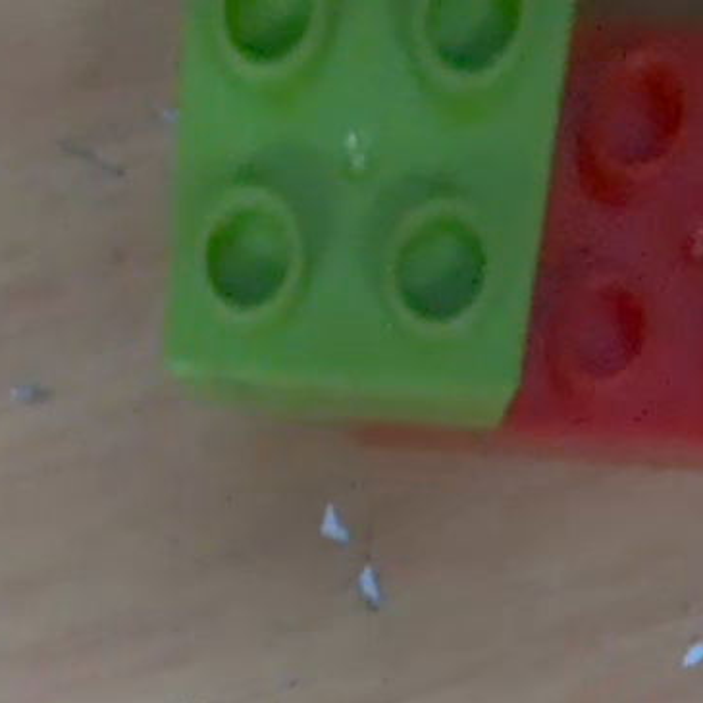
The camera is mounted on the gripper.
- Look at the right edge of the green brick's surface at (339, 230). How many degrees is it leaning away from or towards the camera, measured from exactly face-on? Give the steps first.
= Normal (right, down, forward): (-0.05, -0.19, -0.98)
Result: 3° towards.
